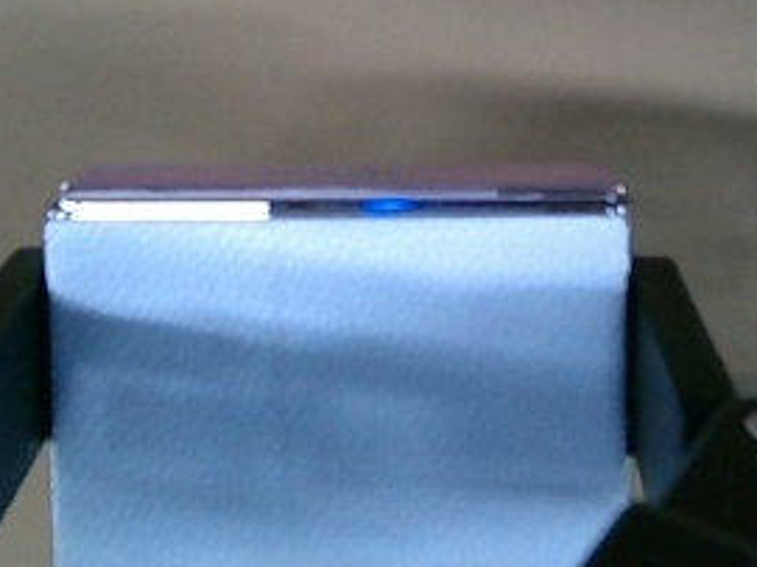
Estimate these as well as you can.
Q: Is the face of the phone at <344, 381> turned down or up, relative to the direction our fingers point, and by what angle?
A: up by 3°
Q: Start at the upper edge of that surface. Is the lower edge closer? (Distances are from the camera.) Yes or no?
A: no
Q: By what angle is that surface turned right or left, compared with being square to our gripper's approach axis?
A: right by 1°
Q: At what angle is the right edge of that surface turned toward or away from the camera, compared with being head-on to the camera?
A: toward the camera by 3°
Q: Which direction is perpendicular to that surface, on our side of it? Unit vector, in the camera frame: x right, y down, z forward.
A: (-0.01, 0.39, -0.92)
